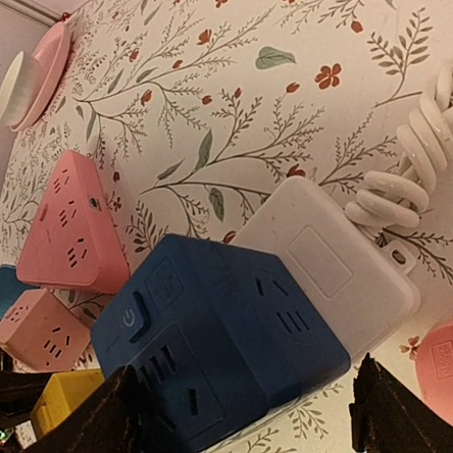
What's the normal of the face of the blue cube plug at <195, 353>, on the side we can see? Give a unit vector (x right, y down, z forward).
[-0.59, -0.18, -0.79]
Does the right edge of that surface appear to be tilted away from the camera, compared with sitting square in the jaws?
no
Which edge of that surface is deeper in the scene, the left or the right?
left
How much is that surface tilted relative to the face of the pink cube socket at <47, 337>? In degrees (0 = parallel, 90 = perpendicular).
84 degrees
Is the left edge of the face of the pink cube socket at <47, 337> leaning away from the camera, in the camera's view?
no
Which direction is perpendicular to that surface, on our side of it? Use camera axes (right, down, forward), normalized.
[0.75, -0.19, -0.64]
